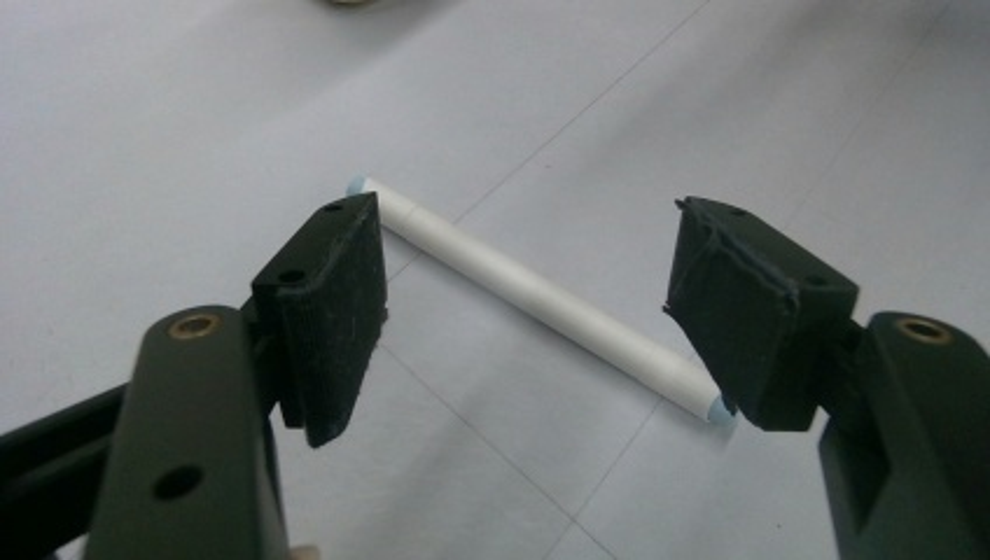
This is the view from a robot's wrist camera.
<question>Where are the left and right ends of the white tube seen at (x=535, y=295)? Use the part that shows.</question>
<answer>(x=350, y=184) and (x=732, y=414)</answer>
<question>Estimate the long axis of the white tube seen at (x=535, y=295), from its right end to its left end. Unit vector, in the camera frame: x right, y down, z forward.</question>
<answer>x=-0.82, y=-0.50, z=0.30</answer>
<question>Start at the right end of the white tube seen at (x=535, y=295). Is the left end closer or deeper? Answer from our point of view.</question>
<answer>deeper</answer>
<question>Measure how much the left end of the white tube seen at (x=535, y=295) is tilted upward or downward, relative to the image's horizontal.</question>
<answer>31 degrees up</answer>
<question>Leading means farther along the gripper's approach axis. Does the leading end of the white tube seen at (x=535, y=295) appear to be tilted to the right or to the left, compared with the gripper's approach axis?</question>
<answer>left</answer>
